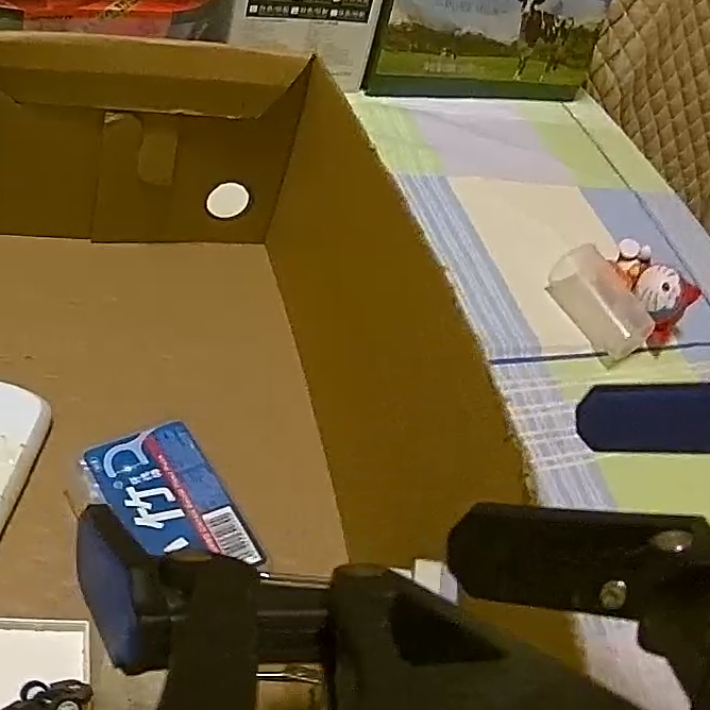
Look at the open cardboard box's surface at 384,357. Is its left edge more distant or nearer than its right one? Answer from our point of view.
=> more distant
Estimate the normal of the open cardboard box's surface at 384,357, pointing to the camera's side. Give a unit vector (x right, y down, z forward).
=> [-0.91, -0.01, -0.43]
